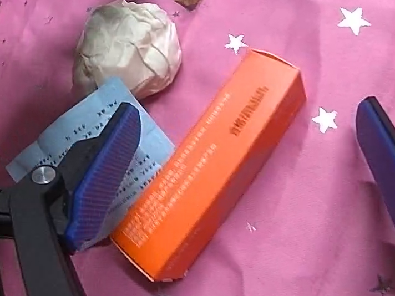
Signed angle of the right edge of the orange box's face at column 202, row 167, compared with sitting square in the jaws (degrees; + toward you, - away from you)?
13
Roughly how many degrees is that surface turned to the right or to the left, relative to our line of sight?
left by 19 degrees
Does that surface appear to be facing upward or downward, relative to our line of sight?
up
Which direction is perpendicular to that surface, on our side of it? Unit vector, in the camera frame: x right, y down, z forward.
[-0.33, -0.29, -0.90]
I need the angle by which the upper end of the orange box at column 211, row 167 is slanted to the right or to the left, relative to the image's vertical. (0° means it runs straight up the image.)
right by 34 degrees
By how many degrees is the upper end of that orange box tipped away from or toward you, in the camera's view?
away by 1 degree
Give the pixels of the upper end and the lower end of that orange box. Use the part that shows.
column 281, row 58 and column 138, row 271
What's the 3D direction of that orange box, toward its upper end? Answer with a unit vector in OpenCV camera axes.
[0.56, -0.83, 0.04]
